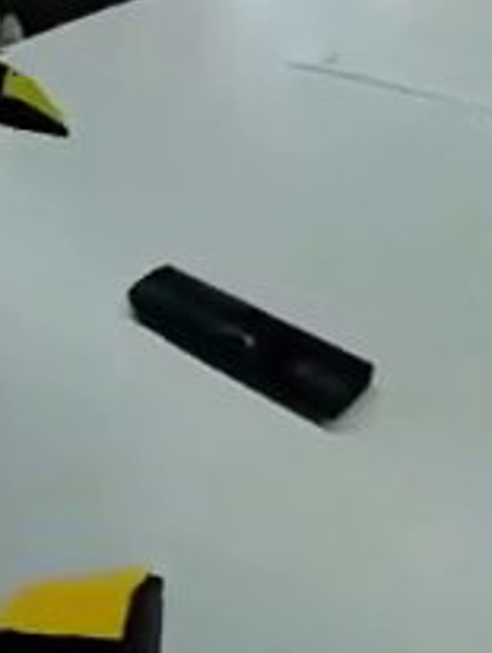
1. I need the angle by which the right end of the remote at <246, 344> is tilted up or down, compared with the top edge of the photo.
Down by 28 deg
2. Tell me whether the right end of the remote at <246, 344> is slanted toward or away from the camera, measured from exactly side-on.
Toward the camera
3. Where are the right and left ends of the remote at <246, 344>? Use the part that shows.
<360, 403> and <134, 282>
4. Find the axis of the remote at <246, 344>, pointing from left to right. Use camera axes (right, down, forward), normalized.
x=0.74, y=0.39, z=-0.55
